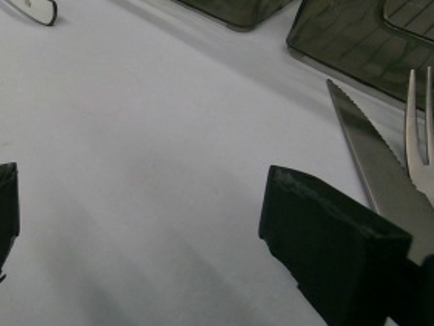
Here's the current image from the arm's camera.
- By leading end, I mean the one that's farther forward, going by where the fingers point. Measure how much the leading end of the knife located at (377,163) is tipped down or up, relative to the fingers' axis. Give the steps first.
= Ends: upper (331,79); lower (433,261)
Axis, lower to upper (right, down, forward): x=-0.14, y=-0.80, z=0.59
Fingers: x=-0.30, y=-0.32, z=0.90
Result: up by 34°
